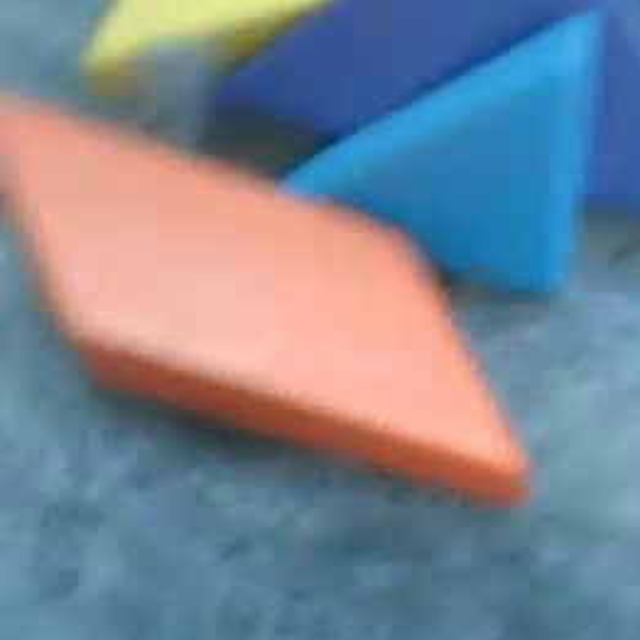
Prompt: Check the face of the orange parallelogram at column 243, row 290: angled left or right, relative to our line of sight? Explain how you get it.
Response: Normal (right, down, forward): x=-0.08, y=-0.50, z=-0.86
Result: left

